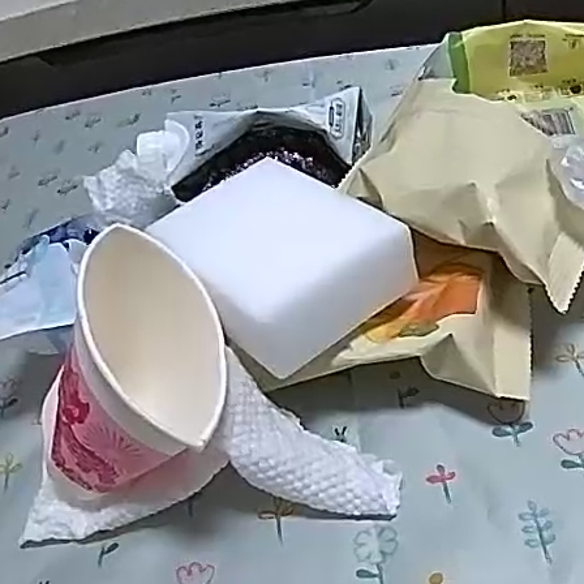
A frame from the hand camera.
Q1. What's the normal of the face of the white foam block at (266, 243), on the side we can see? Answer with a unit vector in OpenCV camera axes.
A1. [-0.24, -0.75, -0.61]

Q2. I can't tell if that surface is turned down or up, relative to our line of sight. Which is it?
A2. up

